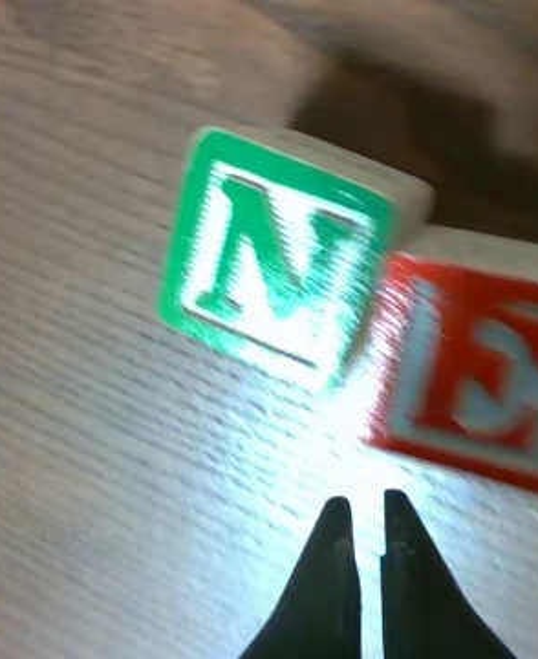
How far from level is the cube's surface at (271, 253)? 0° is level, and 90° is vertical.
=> 0 degrees
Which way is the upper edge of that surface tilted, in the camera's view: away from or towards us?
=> towards us
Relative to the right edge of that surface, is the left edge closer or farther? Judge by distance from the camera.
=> farther
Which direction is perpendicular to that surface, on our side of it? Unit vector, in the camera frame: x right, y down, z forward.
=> (-0.39, 0.28, -0.88)
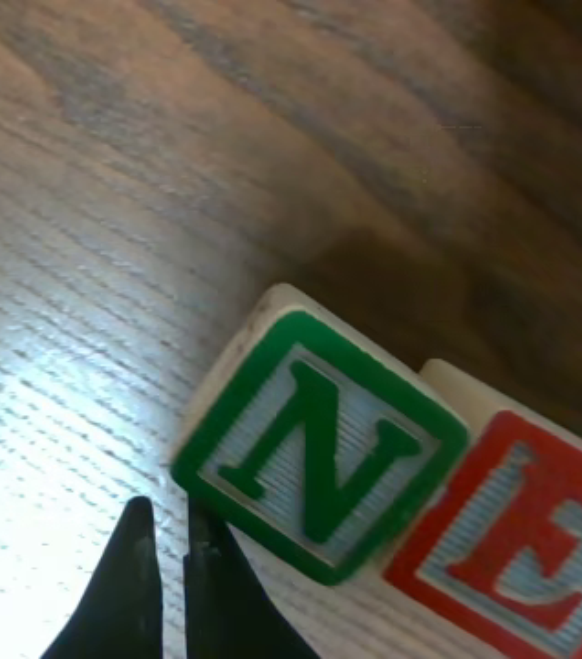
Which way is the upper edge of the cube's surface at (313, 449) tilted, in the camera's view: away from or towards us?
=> towards us
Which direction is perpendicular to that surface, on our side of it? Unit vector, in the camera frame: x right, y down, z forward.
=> (0.08, 0.17, -0.98)
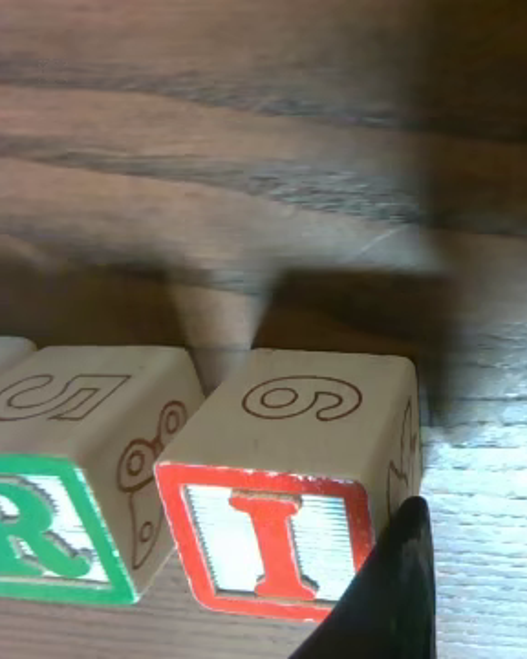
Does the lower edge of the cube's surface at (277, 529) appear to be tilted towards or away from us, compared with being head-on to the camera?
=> away from us
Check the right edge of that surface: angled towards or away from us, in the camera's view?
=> towards us
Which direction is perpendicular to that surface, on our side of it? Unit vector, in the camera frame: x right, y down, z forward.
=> (-0.42, 0.45, -0.79)
